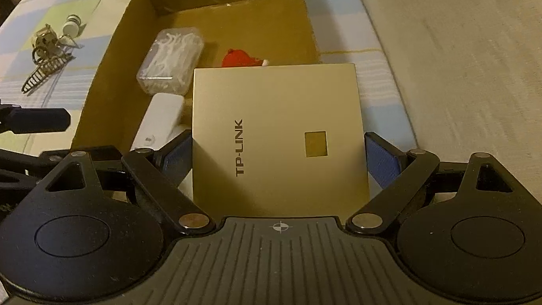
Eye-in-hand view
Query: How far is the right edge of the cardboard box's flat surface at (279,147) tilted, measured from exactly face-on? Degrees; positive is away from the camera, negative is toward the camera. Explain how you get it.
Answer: Normal (right, down, forward): [0.02, -0.09, -1.00]
Result: 3
